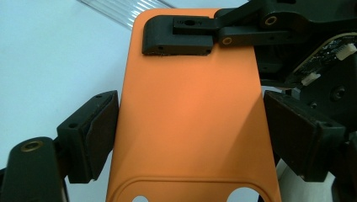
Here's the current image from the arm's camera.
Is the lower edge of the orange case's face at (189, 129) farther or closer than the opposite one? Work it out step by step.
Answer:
Normal (right, down, forward): [0.03, -0.35, -0.94]
Result: closer
